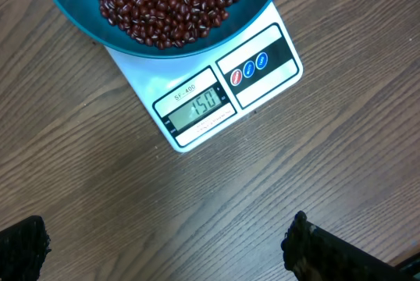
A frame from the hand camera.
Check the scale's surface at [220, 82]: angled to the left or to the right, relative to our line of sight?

Right

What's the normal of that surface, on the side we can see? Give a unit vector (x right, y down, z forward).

(0.22, 0.26, -0.94)

